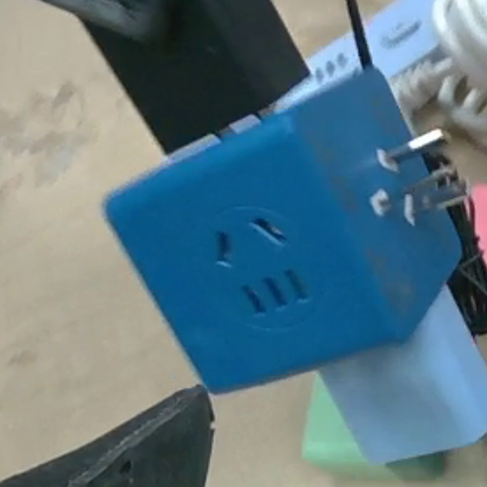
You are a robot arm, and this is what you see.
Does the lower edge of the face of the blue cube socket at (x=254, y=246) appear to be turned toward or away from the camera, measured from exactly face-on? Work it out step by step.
Normal (right, down, forward): [-0.41, 0.34, -0.85]
Result: away from the camera

